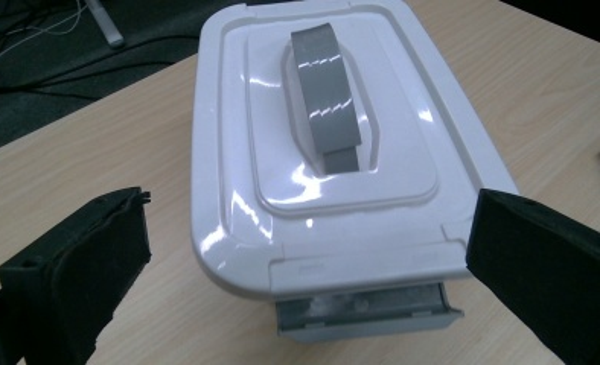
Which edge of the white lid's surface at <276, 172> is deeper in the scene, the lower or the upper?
Upper
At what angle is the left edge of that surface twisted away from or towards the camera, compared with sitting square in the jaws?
2 deg away
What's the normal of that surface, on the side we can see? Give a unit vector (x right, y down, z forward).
x=0.03, y=-0.57, z=-0.82
